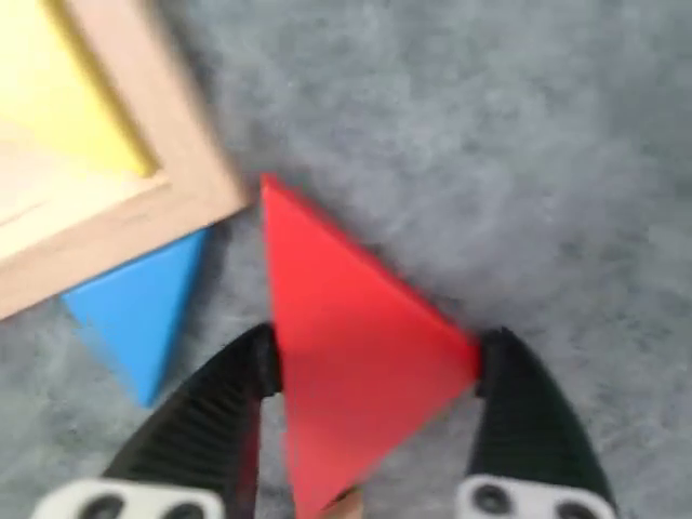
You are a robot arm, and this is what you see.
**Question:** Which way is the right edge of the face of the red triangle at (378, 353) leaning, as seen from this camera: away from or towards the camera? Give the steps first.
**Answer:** Normal (right, down, forward): (0.07, 0.44, -0.90)
Result: away

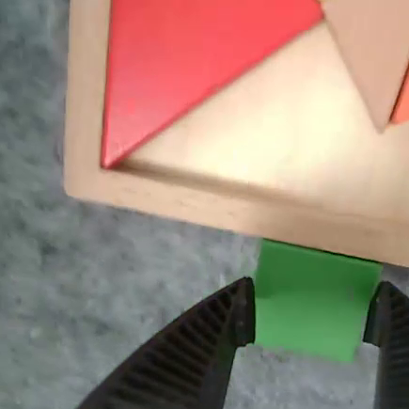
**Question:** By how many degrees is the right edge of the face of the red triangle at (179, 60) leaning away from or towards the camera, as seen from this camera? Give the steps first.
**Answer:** Normal (right, down, forward): (-0.20, 0.29, -0.94)
Result: 15° towards

